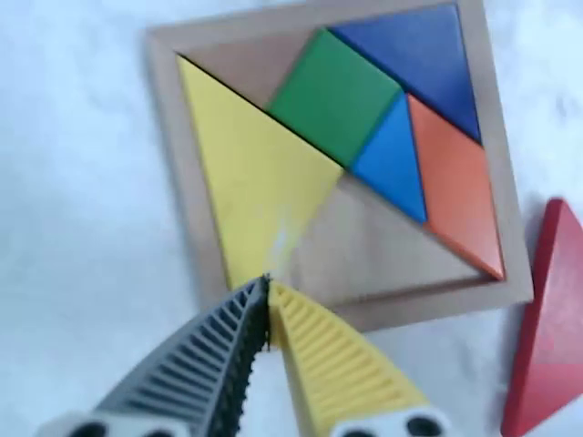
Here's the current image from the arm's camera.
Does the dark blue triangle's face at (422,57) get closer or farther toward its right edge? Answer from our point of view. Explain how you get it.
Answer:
Normal (right, down, forward): x=0.08, y=0.08, z=-0.99
Result: Farther
